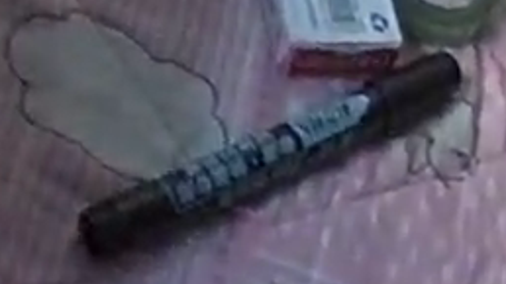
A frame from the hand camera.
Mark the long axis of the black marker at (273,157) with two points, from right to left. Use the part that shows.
(462,71) and (80,240)
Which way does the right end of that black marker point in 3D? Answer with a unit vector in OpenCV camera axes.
(0.81, -0.33, 0.49)
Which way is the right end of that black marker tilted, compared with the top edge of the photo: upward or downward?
upward
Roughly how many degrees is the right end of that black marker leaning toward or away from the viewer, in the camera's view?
31 degrees away from the viewer
